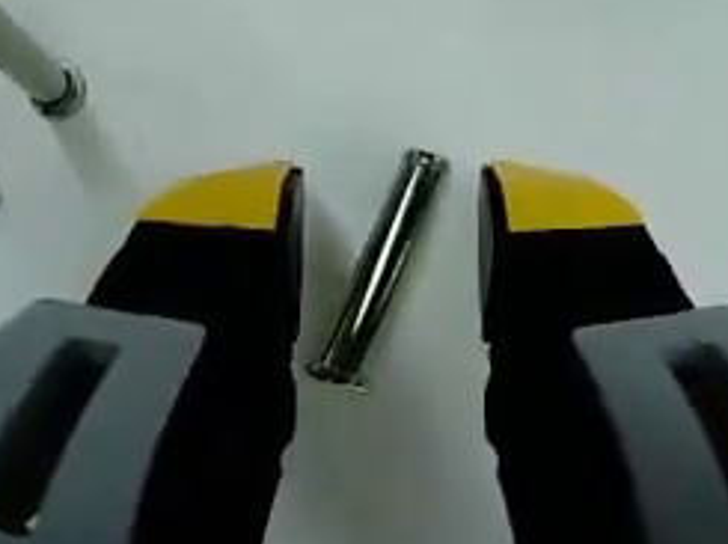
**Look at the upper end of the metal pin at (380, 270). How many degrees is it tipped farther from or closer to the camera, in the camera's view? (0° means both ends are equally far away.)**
Farther by 4°

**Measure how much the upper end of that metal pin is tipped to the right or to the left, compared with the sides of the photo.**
Right by 23°

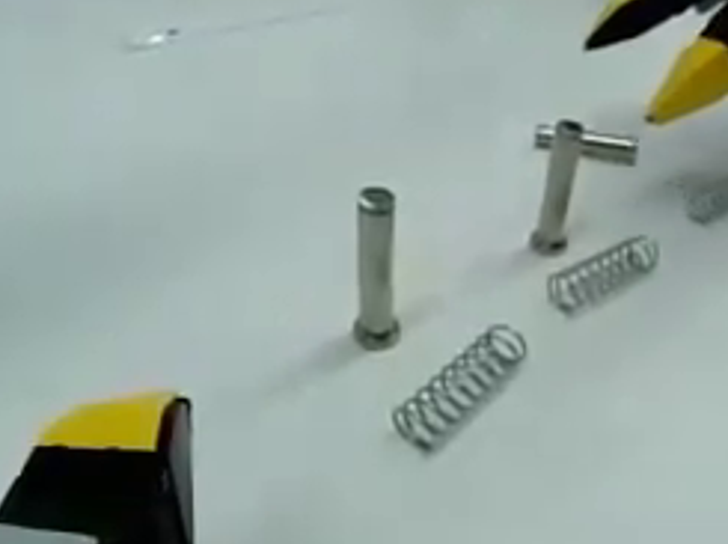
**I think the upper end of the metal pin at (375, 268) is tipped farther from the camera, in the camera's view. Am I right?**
No

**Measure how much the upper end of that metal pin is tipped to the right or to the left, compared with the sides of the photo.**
Left by 1°

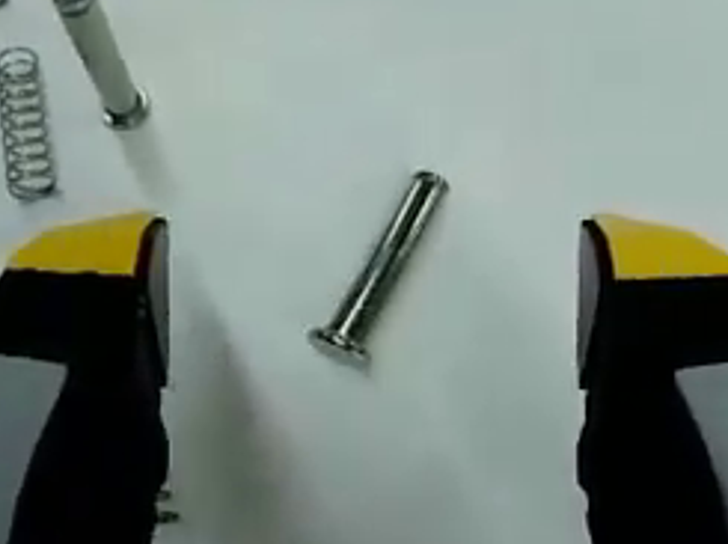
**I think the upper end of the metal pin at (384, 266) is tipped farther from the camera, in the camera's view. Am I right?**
Yes

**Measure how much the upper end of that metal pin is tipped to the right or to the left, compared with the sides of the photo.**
Right by 30°

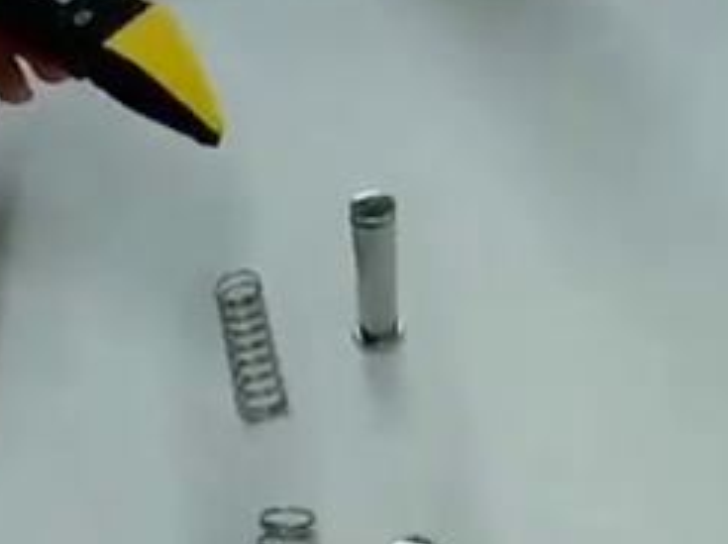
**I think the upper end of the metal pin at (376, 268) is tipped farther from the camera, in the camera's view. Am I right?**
No

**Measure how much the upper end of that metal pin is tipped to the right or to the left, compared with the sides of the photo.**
Left by 2°

